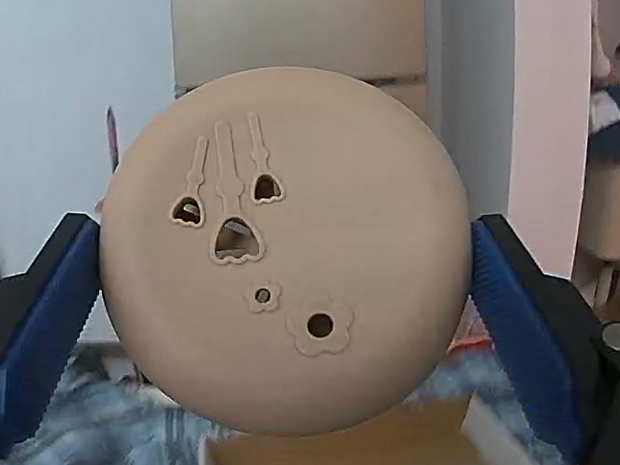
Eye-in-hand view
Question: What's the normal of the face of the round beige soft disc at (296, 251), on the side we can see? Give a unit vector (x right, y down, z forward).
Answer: (0.01, -0.25, -0.97)

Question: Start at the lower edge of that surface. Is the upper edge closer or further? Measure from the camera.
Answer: further

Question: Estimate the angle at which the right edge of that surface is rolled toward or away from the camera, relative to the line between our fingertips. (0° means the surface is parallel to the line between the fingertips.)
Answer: 3 deg toward

